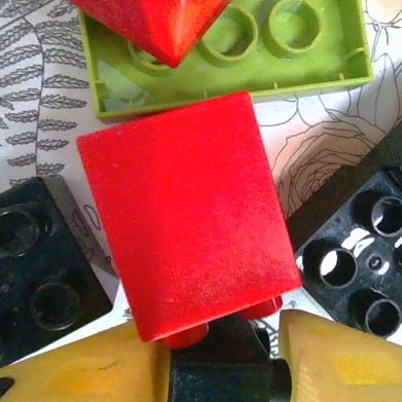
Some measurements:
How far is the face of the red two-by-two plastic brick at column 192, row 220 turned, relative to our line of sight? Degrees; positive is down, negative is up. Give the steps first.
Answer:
Normal (right, down, forward): [0.10, 0.06, -0.99]
Result: 6
